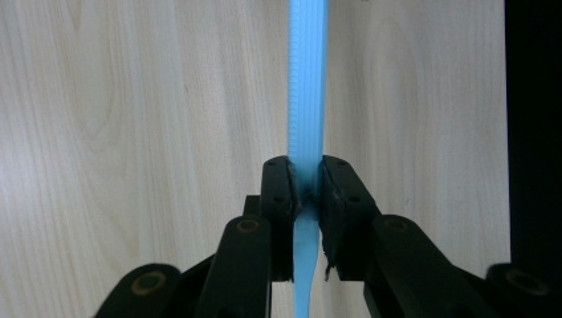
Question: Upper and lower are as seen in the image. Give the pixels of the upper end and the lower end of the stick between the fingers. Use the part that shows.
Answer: (x=305, y=0) and (x=306, y=317)

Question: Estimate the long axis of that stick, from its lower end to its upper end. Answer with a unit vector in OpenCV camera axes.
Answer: (-0.03, -0.96, -0.28)

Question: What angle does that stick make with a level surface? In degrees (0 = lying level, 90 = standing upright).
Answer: 10 degrees

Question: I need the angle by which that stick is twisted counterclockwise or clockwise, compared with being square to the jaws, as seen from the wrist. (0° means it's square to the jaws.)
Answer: Counterclockwise by 2 degrees

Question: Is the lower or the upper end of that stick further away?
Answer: Lower

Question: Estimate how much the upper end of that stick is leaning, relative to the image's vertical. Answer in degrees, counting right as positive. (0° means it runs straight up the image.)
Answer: 0

